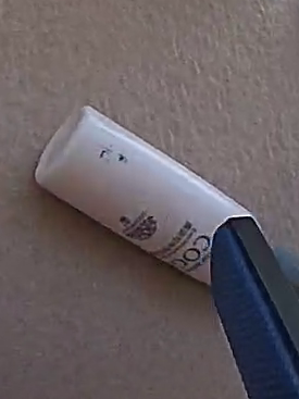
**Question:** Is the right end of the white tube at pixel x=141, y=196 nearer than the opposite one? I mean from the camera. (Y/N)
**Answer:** N

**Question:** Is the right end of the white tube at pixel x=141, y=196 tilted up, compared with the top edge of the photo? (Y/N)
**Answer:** N

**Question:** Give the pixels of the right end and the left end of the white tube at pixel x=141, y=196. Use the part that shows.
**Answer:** x=229, y=257 and x=54, y=134

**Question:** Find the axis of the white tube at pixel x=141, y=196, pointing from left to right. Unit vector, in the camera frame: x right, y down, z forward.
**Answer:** (0.75, 0.54, 0.39)

